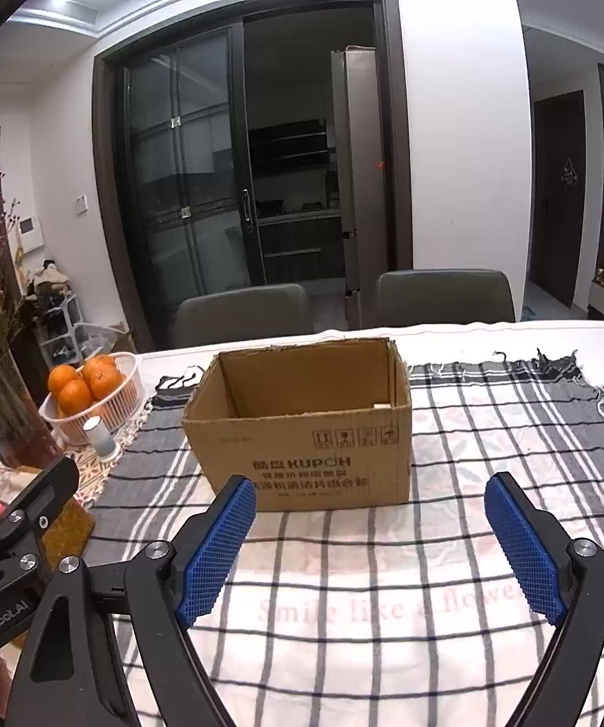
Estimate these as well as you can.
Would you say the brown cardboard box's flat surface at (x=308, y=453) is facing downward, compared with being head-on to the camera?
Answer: yes
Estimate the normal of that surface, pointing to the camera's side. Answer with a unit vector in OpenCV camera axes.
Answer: (-0.11, 0.50, -0.86)
